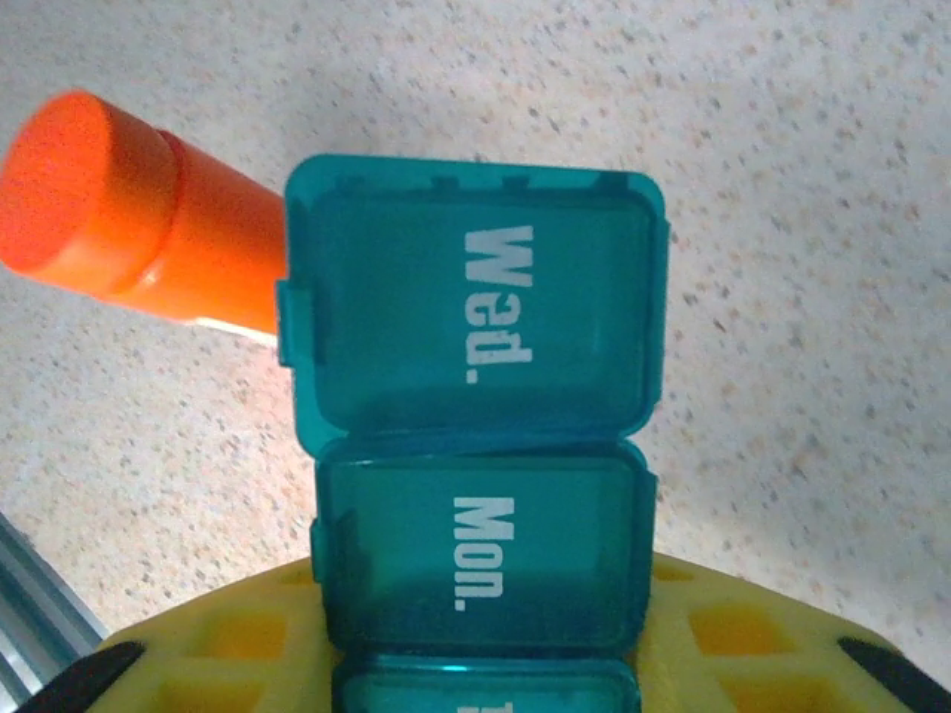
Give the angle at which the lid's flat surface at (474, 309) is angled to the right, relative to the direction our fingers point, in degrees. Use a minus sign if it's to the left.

0

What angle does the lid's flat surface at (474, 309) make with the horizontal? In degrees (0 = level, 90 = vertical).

33 deg.

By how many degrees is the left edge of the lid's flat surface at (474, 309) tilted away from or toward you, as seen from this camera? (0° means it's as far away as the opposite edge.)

Away by 1 deg.

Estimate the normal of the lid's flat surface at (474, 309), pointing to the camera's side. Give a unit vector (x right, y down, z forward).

x=-0.01, y=0.17, z=-0.99

